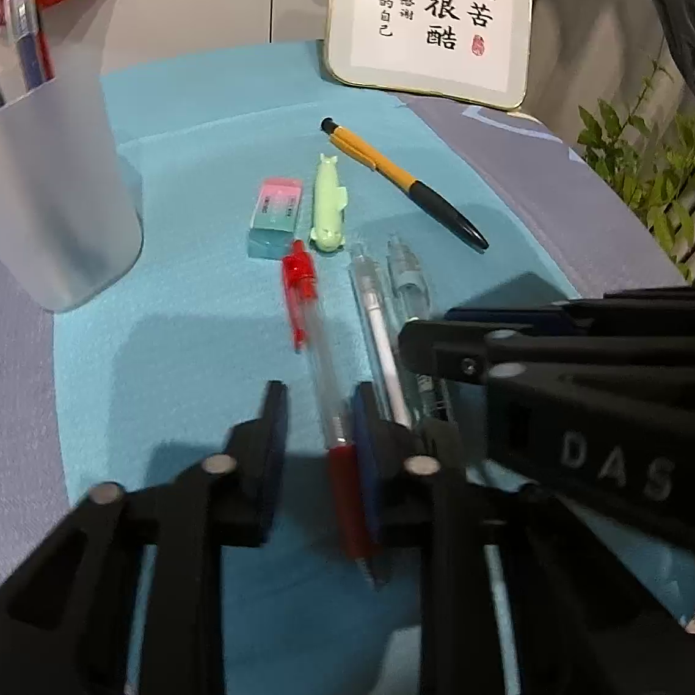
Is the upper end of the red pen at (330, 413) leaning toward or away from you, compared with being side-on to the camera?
Away
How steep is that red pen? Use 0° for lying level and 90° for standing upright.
4°
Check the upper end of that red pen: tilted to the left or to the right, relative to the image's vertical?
Left
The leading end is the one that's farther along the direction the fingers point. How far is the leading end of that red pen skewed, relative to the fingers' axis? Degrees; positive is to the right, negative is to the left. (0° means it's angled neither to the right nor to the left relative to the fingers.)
-14
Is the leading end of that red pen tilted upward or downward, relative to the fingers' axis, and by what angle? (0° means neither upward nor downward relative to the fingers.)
Up by 37°
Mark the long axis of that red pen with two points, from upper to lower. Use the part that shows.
(294, 240) and (368, 583)
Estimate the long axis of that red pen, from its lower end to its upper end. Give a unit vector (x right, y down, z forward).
(-0.22, -0.85, 0.48)
